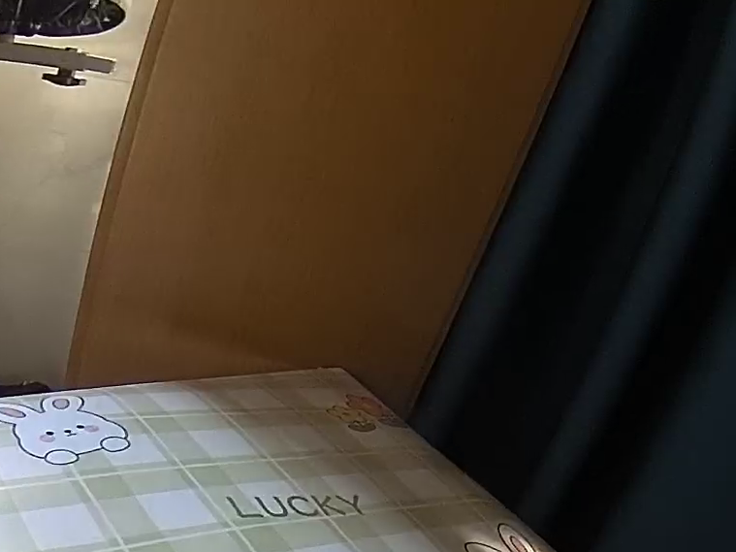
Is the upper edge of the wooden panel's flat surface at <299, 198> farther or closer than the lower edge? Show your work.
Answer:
Normal (right, down, forward): x=0.21, y=0.31, z=-0.93
Result: closer
